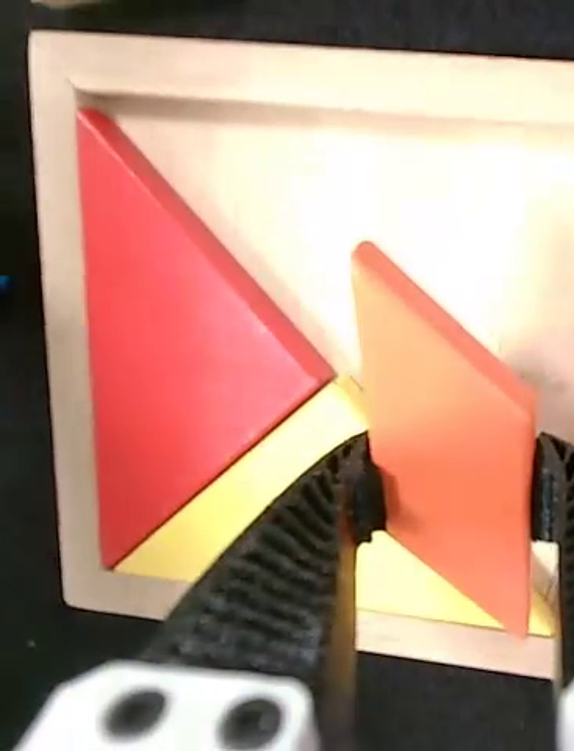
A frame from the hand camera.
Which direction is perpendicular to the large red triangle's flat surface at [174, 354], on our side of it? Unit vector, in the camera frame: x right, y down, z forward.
x=-0.41, y=0.22, z=-0.89
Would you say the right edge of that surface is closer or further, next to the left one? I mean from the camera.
Closer.
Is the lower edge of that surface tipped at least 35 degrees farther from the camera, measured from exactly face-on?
No.
